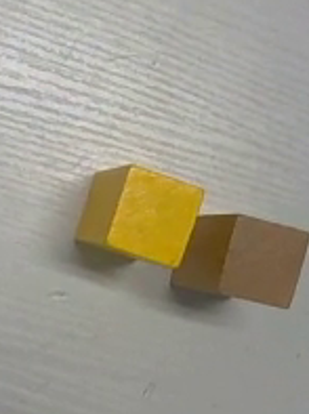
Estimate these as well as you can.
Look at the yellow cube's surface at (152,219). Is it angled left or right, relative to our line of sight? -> Right
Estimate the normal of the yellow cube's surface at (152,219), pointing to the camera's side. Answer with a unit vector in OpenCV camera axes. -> [0.29, -0.01, -0.96]
